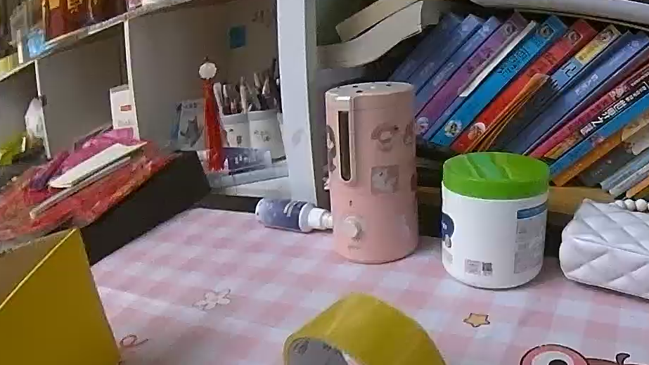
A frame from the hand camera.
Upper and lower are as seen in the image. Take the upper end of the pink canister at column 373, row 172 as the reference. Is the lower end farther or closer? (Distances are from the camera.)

farther

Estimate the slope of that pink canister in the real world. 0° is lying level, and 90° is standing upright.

89°

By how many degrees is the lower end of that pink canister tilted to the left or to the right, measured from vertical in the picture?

to the right by 2°

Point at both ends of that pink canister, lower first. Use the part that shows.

column 378, row 263 and column 371, row 82

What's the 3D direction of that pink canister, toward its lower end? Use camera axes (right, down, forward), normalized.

(0.10, 0.95, 0.29)

